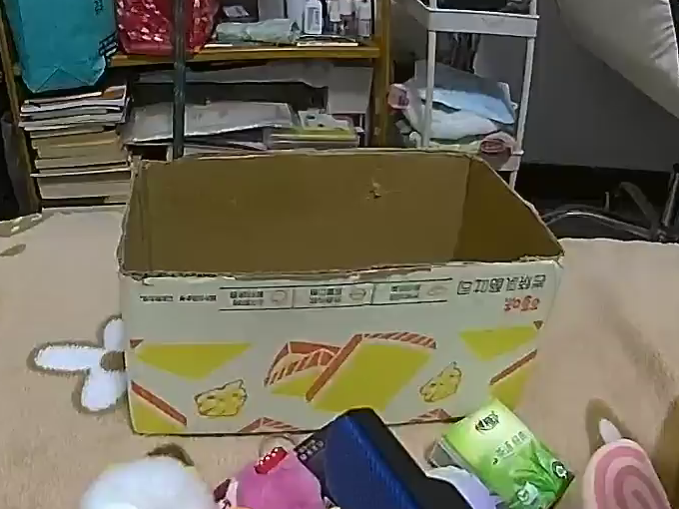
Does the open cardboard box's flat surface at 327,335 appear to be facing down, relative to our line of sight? Yes.
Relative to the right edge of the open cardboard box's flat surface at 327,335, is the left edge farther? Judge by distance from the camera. No.
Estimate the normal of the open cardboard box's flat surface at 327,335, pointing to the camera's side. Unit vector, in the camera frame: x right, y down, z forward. x=0.21, y=0.54, z=-0.81
